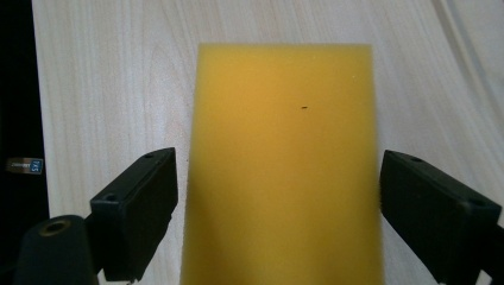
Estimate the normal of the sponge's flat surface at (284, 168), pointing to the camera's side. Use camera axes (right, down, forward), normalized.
x=-0.04, y=-0.18, z=-0.98
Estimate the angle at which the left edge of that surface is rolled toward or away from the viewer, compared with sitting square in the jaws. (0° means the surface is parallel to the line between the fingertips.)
Away from the viewer by 3°
